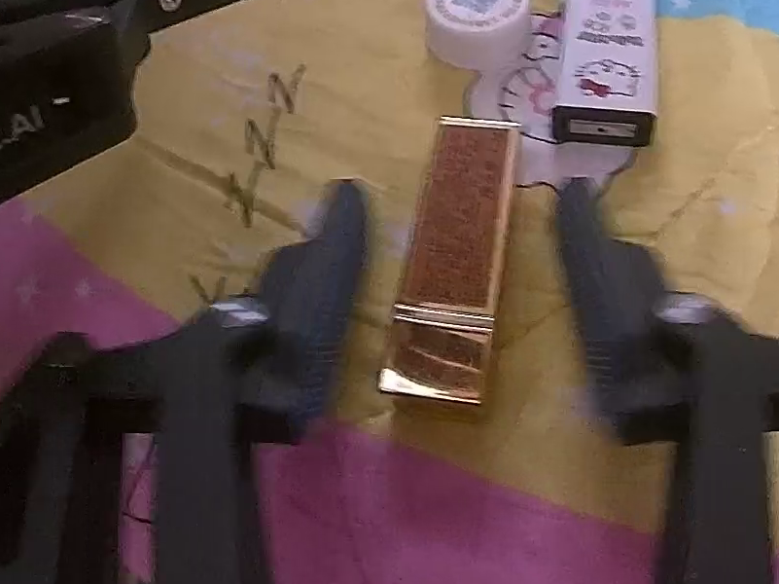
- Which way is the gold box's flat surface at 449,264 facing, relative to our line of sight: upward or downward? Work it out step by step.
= Normal (right, down, forward): x=-0.19, y=-0.37, z=-0.91
Result: Up
